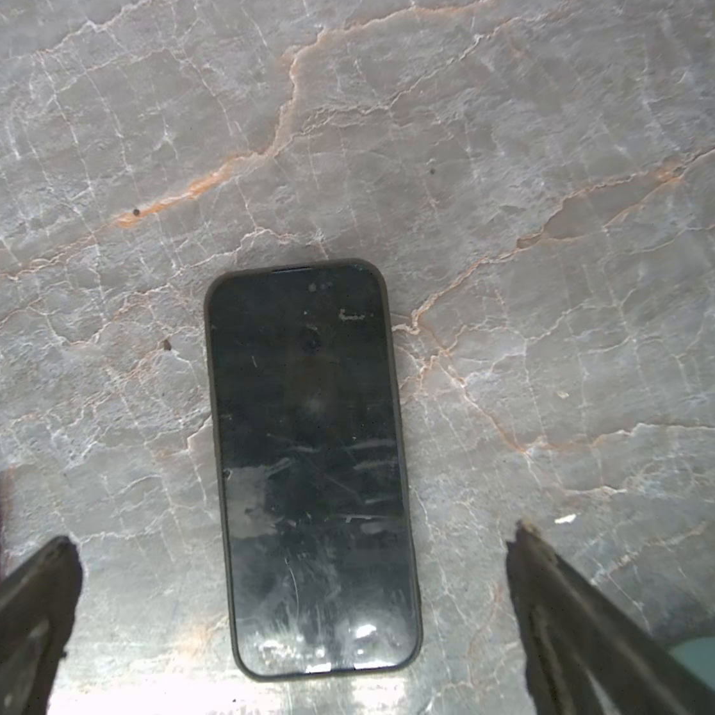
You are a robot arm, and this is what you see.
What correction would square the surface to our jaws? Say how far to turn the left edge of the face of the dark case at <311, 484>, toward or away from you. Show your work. Normal (right, down, forward): (0.10, 0.04, -0.99)
Line between the fingertips: (0.99, -0.01, 0.16)
Result: turn it toward me by 3°
